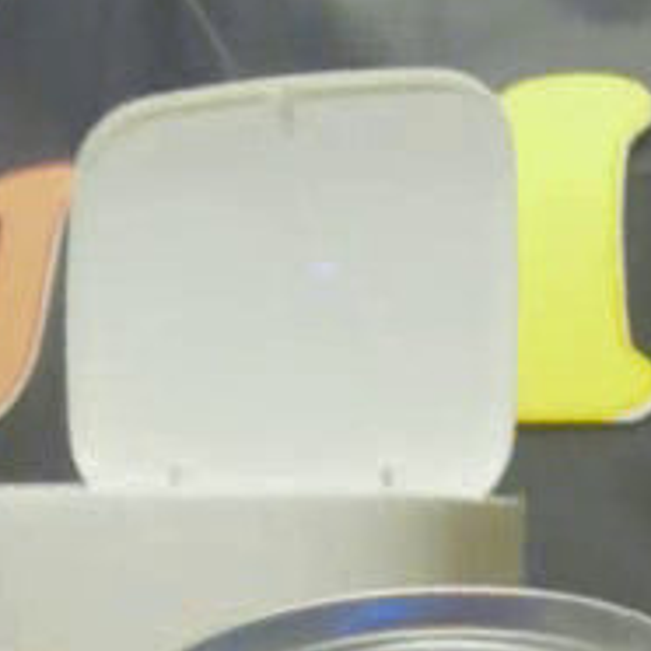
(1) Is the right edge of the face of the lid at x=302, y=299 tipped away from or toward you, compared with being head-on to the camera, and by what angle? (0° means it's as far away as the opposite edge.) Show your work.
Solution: Normal (right, down, forward): (-0.32, -0.12, -0.94)
Result: 20° toward me.
